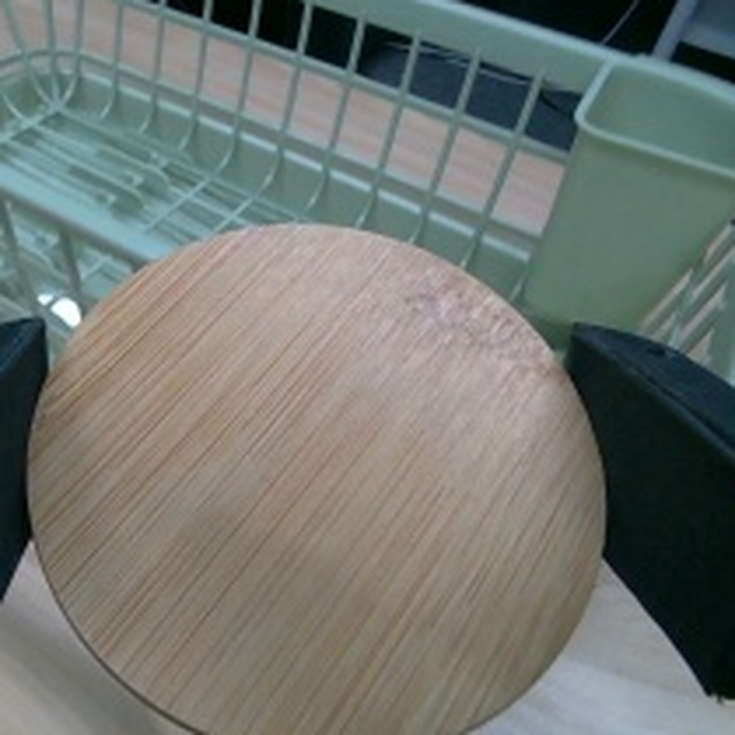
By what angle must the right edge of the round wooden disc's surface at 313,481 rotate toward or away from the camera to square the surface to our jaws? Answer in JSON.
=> {"turn": "toward", "degrees": 2}
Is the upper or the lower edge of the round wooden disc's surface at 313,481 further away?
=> upper
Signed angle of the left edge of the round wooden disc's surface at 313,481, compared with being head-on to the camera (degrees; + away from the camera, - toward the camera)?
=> -8
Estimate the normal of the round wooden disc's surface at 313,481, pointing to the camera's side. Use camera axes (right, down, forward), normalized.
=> [0.19, -0.36, -0.91]
